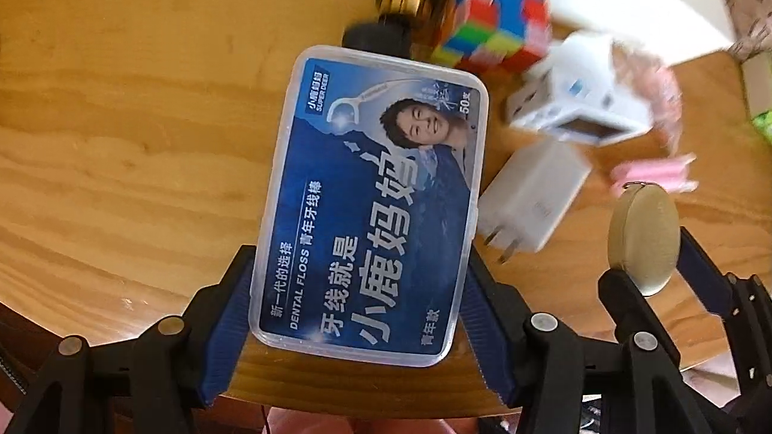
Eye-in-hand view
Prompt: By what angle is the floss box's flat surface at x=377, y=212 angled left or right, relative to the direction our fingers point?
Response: 1° right

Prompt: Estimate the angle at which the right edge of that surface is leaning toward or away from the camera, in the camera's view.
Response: 5° away

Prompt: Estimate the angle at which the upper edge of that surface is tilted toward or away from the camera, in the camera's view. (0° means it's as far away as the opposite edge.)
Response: 2° toward

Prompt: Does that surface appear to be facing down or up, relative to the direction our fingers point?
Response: Up

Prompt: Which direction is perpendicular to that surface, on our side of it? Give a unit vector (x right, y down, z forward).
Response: (0.11, 0.05, -0.99)

